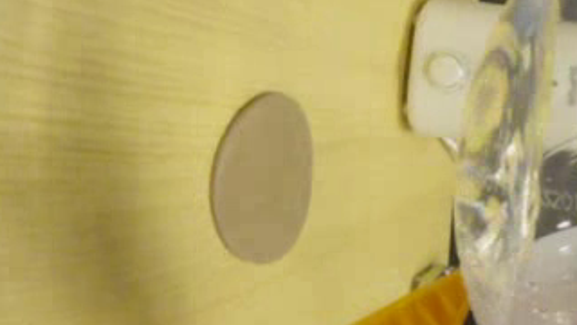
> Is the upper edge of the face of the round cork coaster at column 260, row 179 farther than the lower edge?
No
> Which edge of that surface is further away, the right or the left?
Right
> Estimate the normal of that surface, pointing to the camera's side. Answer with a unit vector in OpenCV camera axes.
x=0.86, y=0.15, z=-0.48
